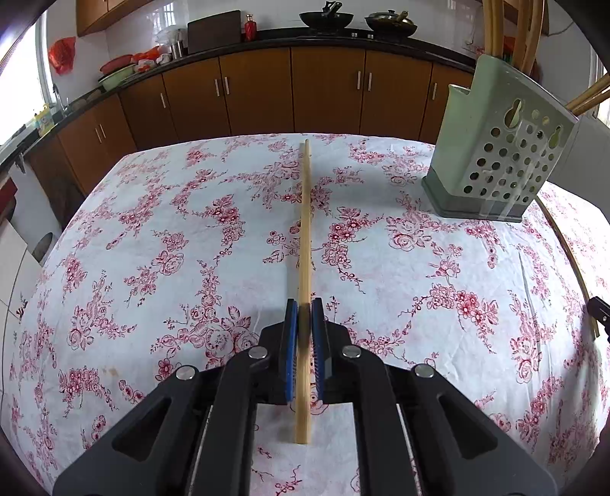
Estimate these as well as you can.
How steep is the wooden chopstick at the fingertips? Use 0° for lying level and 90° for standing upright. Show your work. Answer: Ends: lower (302, 443); upper (306, 139)
Axis, upper to lower (right, down, forward): x=-0.01, y=0.78, z=-0.63
Up: x=-0.02, y=-0.62, z=-0.78
Result: 0 degrees
